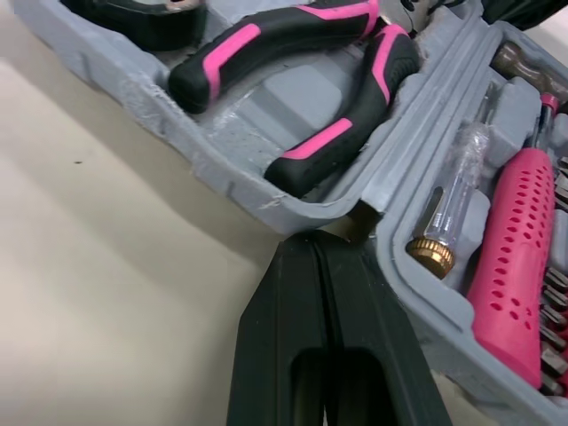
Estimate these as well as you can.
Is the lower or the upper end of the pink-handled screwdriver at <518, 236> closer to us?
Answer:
The lower end.
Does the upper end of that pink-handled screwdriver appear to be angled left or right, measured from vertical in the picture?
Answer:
Right.
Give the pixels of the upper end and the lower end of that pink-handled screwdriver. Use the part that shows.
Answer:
<543, 95> and <492, 374>
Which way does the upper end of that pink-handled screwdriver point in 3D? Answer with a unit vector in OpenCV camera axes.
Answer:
(0.52, -0.63, 0.58)
